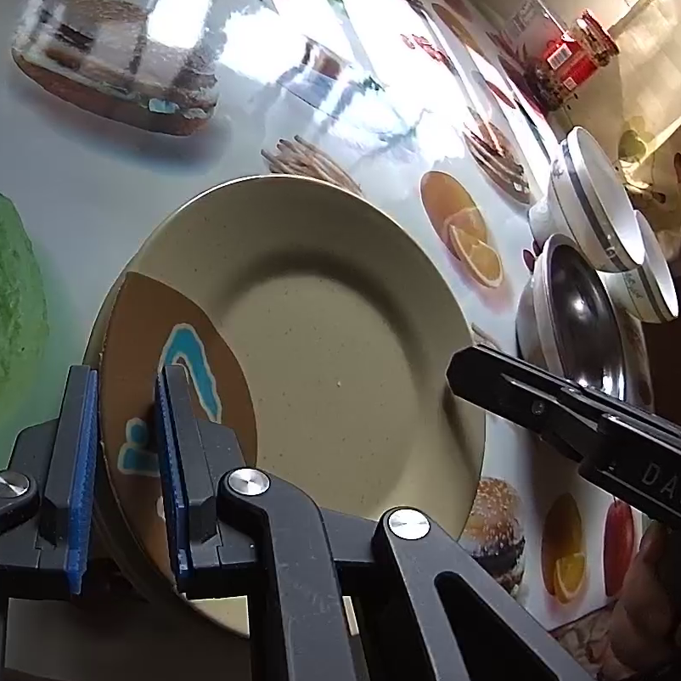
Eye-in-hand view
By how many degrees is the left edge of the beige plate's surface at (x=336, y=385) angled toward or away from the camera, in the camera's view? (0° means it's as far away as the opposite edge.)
39 degrees toward
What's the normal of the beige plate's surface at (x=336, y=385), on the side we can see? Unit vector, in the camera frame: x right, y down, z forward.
[0.63, -0.18, -0.75]
